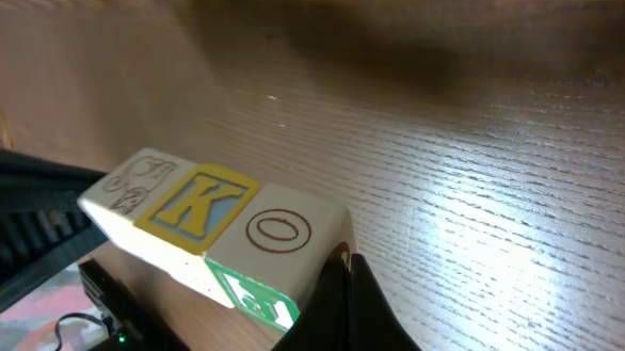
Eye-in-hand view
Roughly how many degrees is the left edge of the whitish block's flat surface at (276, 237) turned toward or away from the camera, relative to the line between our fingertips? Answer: 7° away.
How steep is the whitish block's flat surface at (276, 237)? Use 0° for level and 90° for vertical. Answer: 67°.
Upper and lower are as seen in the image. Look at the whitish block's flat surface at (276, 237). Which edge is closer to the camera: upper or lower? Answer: Lower.
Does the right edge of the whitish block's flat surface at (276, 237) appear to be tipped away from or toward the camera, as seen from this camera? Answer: Toward.
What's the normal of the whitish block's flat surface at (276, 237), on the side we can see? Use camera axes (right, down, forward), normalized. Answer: x=-0.17, y=-0.70, z=-0.70
